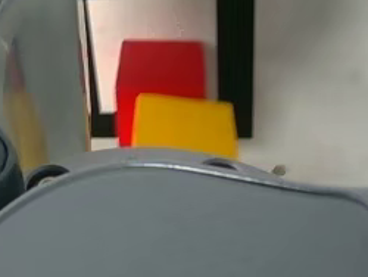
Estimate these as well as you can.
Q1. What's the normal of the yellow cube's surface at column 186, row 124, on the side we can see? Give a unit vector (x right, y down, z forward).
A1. (0.08, -0.65, -0.76)

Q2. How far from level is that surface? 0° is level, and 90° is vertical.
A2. 82°.

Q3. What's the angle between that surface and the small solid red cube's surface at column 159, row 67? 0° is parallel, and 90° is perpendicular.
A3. 6°.

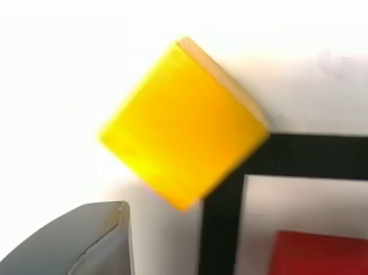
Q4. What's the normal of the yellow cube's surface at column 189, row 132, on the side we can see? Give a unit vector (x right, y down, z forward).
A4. (-0.07, 0.21, -0.98)

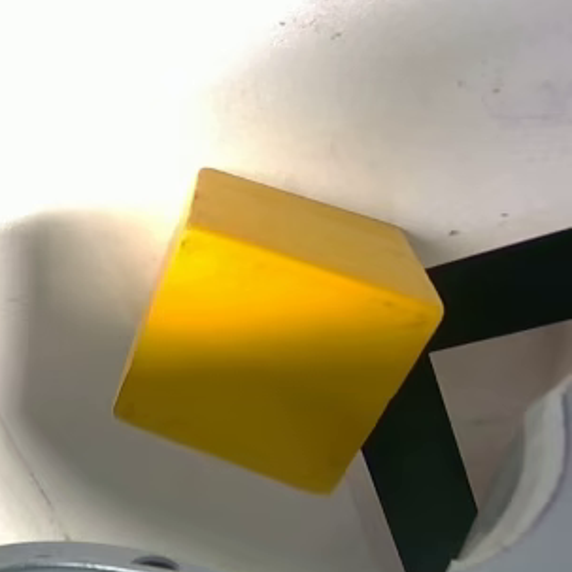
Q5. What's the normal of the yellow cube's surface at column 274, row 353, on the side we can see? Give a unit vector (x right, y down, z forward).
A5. (0.04, 0.34, -0.94)

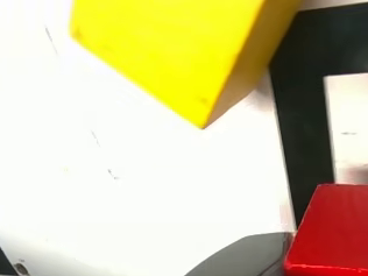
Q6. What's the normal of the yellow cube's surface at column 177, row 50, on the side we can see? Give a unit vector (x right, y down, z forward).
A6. (-0.46, 0.35, -0.81)

